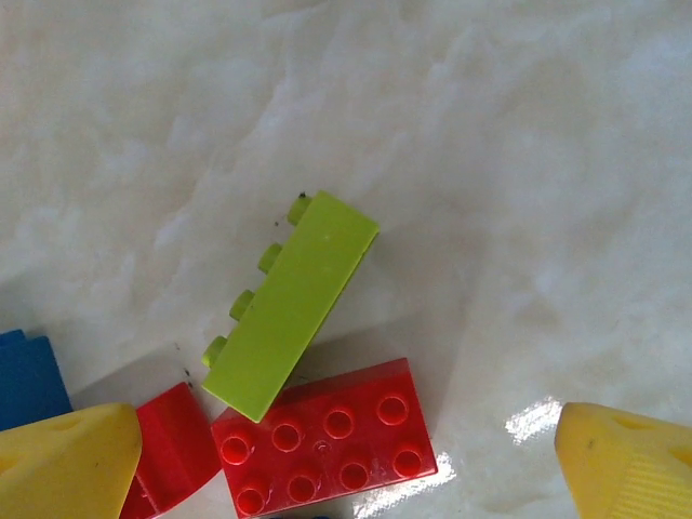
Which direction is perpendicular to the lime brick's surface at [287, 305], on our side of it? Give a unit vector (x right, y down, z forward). [-0.08, 0.02, -1.00]
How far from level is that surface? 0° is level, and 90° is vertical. 0°.
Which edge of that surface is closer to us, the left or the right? Right.
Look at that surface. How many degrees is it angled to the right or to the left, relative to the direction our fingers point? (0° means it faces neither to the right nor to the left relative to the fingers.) Left by 5°.
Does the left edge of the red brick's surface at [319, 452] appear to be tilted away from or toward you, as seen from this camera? Away.
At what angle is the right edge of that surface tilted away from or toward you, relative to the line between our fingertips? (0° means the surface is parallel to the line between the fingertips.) Toward by 4°.
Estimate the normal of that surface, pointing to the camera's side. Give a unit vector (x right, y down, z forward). [-0.07, 0.00, -1.00]
